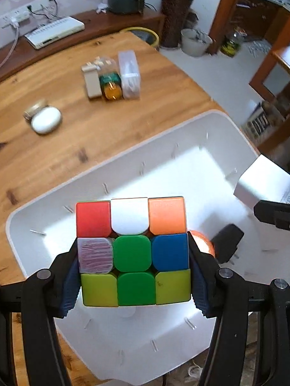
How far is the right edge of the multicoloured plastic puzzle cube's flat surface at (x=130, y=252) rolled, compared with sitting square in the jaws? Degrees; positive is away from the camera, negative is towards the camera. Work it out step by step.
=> Normal (right, down, forward): [0.05, -0.19, -0.98]
Line between the fingertips: [1.00, 0.00, 0.07]
Result: -1
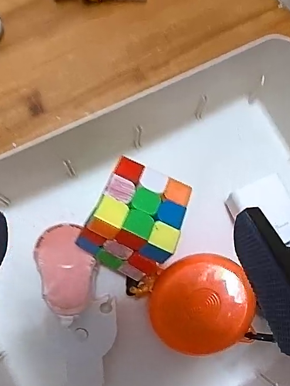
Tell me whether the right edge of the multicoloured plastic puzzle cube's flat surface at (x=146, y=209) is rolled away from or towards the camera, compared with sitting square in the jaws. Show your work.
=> Normal (right, down, forward): [0.32, -0.50, -0.81]
Line between the fingertips: [1.00, 0.00, 0.09]
Result: away from the camera
